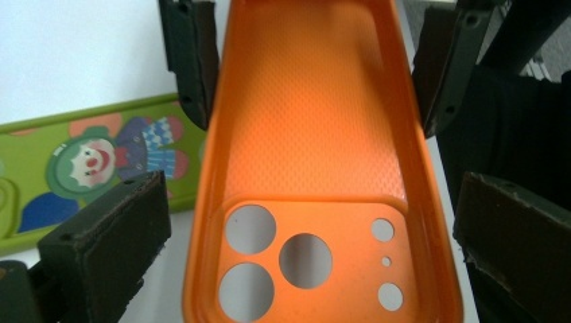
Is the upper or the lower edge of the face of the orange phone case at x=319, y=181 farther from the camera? Upper
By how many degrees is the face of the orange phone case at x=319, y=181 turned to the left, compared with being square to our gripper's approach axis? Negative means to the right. -2
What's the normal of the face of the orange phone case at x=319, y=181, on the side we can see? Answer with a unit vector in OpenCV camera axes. [0.02, -0.43, -0.90]
